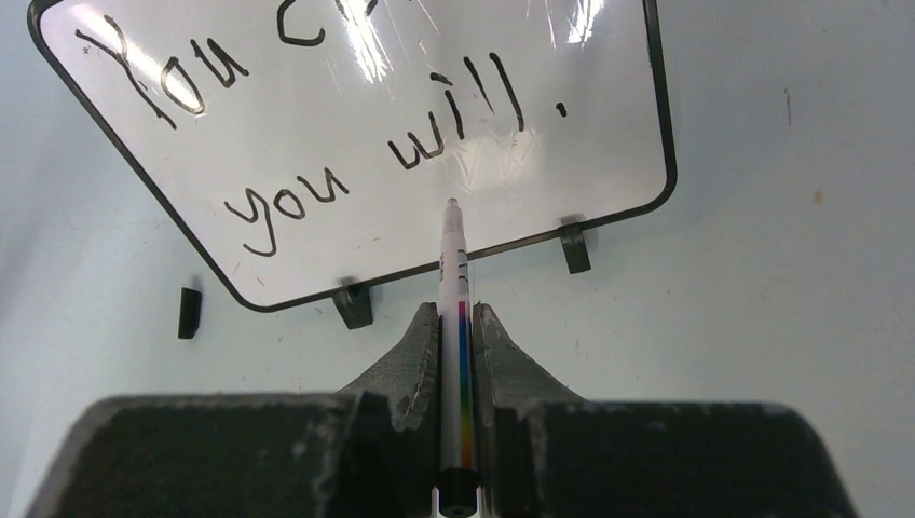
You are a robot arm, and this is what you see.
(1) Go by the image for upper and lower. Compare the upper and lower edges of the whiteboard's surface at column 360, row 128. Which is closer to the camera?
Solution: the upper edge
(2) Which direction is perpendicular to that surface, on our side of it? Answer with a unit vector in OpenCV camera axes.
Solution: x=-0.07, y=0.57, z=-0.82
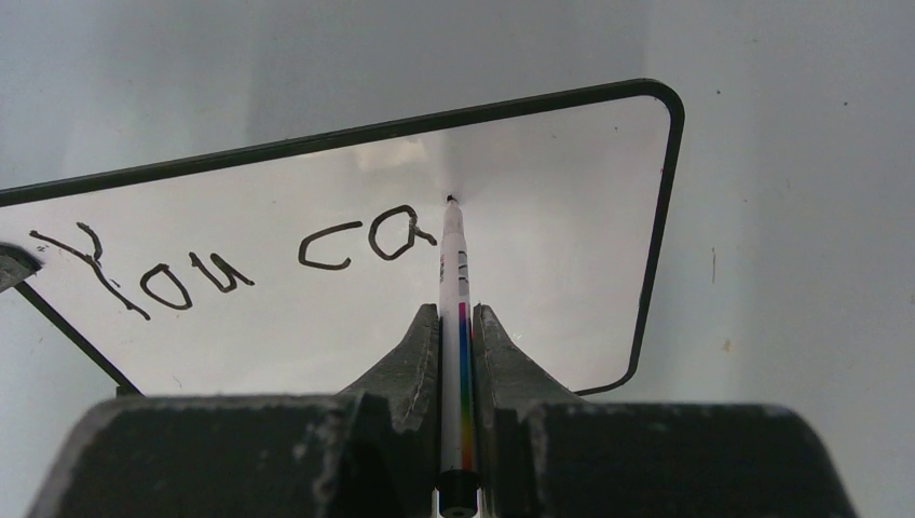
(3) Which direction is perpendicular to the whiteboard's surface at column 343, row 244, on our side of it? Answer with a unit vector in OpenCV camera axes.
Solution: x=0.08, y=0.66, z=-0.74
